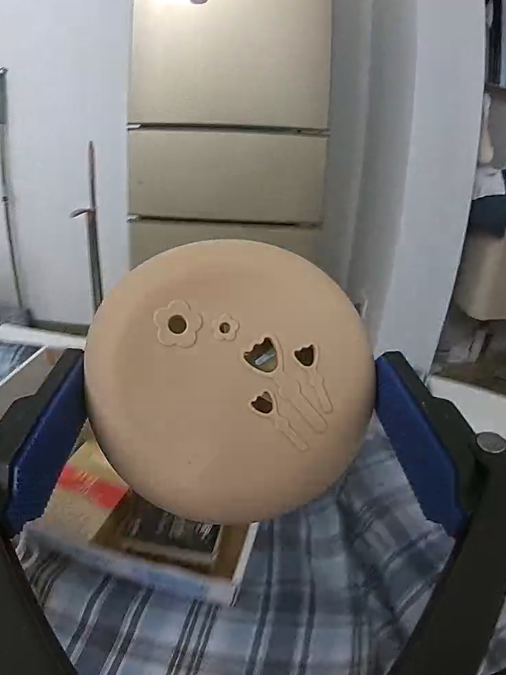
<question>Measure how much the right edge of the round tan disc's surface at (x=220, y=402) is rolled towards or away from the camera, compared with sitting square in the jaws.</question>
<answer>1° away</answer>
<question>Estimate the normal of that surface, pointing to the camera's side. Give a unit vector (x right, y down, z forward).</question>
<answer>x=0.08, y=-0.21, z=-0.97</answer>
